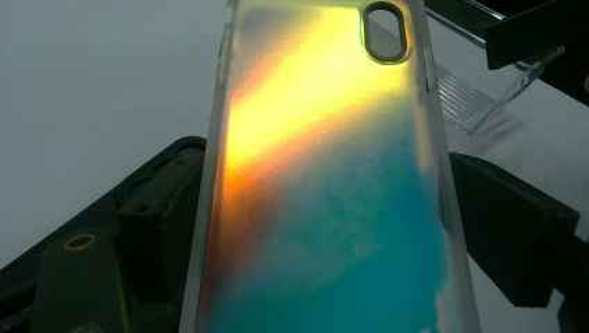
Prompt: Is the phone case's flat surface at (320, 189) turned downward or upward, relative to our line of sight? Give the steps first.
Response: Normal (right, down, forward): (0.00, -0.26, -0.97)
Result: Up.

